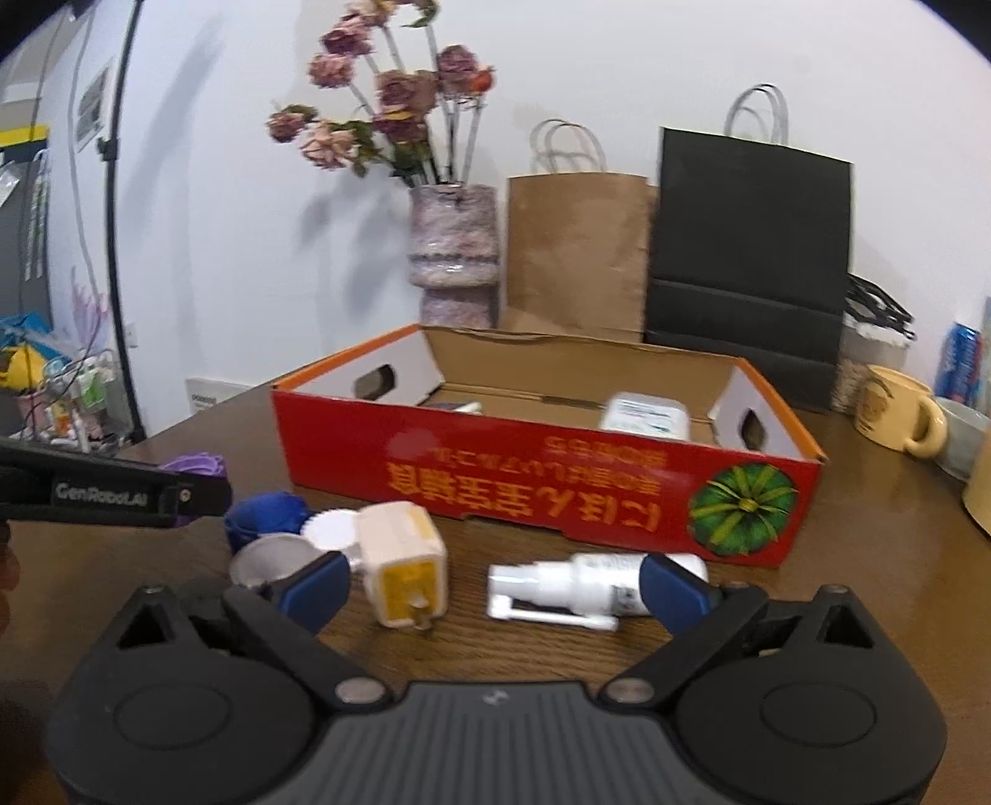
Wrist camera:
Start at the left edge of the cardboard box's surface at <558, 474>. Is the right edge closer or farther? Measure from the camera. closer
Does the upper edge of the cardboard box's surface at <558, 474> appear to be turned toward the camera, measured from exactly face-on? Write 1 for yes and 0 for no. 1
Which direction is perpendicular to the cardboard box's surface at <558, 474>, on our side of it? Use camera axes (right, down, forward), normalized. x=-0.28, y=0.37, z=-0.89
